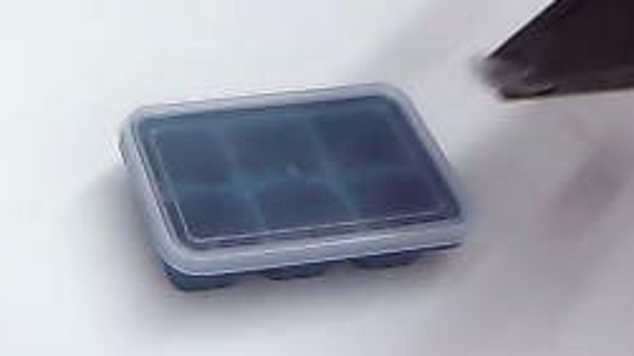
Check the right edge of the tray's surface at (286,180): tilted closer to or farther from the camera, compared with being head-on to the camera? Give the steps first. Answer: Normal (right, down, forward): (0.28, -0.59, -0.76)
Result: Farther from the camera
